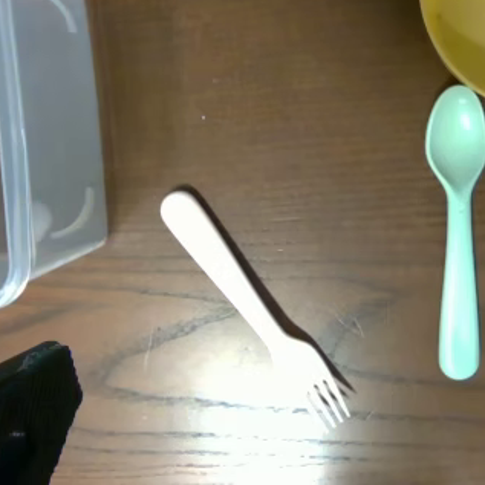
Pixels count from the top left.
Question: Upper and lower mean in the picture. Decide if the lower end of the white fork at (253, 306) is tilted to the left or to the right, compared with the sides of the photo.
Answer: Right.

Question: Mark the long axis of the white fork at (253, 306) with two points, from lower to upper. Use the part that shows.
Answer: (342, 422) and (167, 196)

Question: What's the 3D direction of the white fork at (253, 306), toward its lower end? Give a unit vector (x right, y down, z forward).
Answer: [0.61, 0.79, 0.01]

